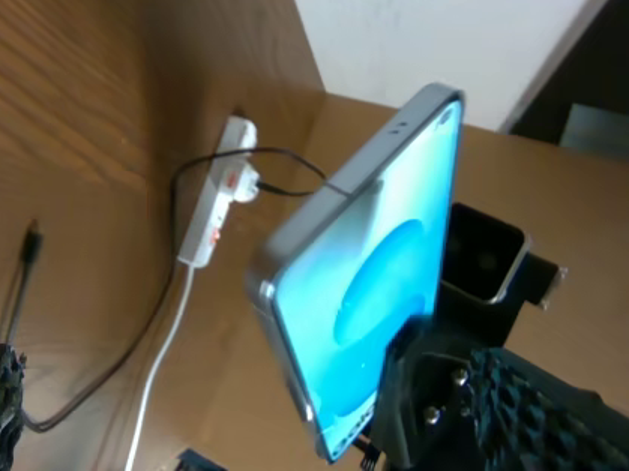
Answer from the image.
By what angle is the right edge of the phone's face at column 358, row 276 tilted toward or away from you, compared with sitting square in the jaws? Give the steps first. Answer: Normal (right, down, forward): [0.73, 0.49, -0.48]
Line between the fingertips: [0.99, 0.01, 0.14]
Result: away by 41°
